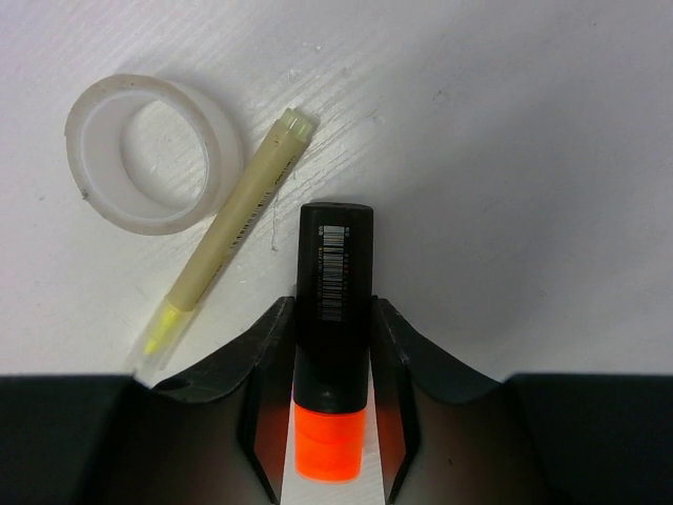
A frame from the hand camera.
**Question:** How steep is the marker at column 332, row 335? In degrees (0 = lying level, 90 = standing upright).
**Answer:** 4 degrees

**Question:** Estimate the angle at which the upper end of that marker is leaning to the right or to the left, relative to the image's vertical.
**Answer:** to the right by 2 degrees

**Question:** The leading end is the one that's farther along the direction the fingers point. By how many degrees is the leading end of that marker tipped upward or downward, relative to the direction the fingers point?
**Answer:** upward by 54 degrees

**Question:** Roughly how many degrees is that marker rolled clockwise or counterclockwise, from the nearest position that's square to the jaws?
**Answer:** clockwise by 3 degrees

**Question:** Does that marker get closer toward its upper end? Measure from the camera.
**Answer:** yes

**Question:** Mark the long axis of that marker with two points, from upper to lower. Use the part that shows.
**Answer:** column 337, row 204 and column 327, row 481

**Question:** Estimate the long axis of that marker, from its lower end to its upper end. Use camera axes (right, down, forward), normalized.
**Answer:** x=0.04, y=-0.97, z=-0.22

